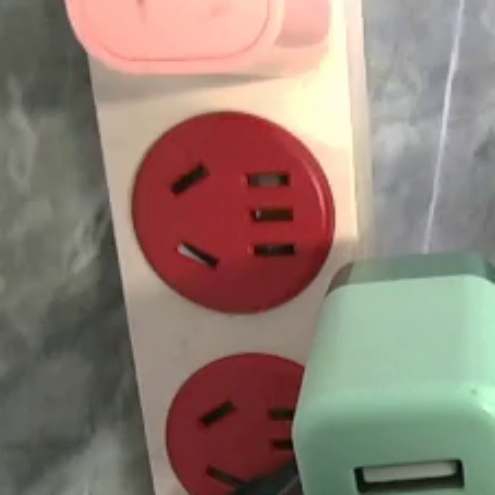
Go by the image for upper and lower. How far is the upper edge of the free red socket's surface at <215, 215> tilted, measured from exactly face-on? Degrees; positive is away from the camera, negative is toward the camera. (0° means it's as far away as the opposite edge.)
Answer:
-12
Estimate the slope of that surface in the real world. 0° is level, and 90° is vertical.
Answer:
57 degrees
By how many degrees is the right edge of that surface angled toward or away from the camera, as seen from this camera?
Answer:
toward the camera by 17 degrees
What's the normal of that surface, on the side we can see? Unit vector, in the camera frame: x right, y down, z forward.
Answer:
[-0.26, 0.24, -0.94]
